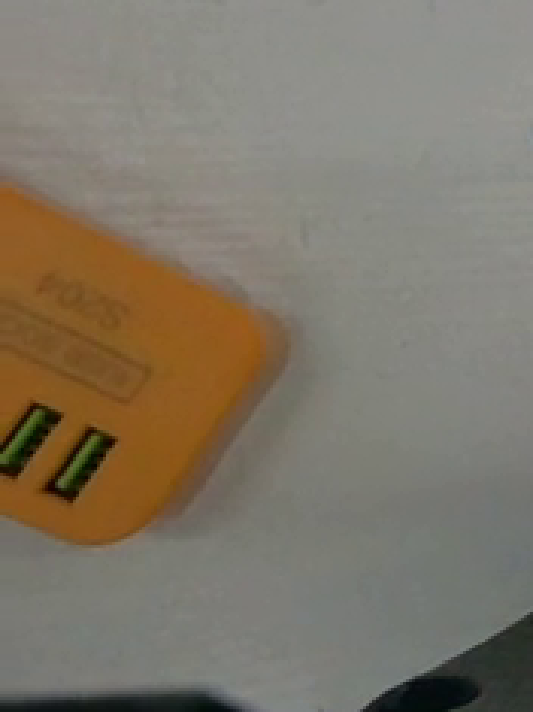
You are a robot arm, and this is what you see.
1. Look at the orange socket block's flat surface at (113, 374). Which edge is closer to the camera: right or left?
the right edge
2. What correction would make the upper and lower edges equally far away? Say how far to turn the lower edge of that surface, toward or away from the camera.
0 deg
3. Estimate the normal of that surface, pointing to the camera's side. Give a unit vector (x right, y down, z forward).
(-0.12, -0.01, -0.99)
